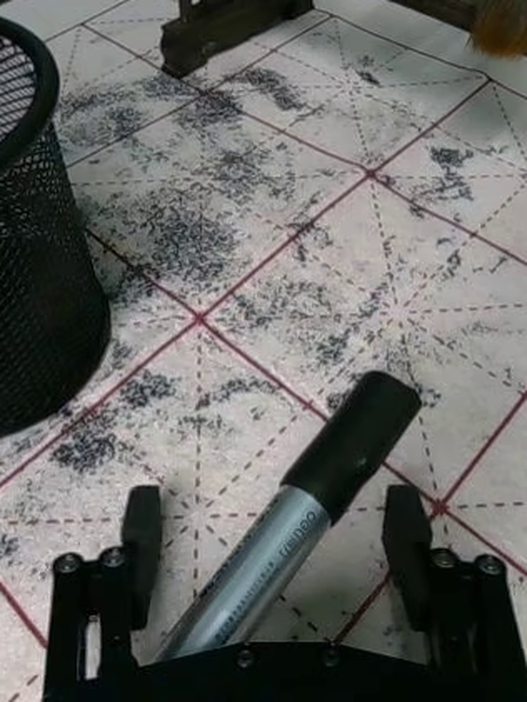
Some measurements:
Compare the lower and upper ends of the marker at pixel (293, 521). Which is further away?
the upper end
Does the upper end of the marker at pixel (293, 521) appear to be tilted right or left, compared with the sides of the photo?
right
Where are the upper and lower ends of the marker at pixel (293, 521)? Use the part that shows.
(401, 381) and (173, 675)
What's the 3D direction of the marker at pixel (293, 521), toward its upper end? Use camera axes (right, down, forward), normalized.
[0.62, -0.67, 0.40]
